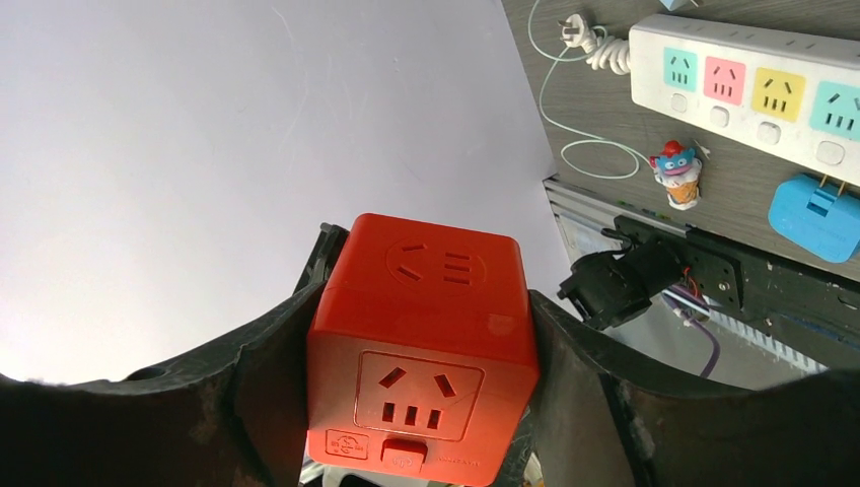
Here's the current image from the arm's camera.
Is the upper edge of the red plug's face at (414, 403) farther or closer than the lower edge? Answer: Closer.
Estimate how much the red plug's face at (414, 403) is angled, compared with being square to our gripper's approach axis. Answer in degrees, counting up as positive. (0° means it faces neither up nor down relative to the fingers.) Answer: 20
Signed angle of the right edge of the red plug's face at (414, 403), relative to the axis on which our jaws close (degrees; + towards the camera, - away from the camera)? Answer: 4
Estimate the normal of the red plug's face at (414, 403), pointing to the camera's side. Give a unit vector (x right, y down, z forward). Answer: (-0.07, 0.50, -0.86)
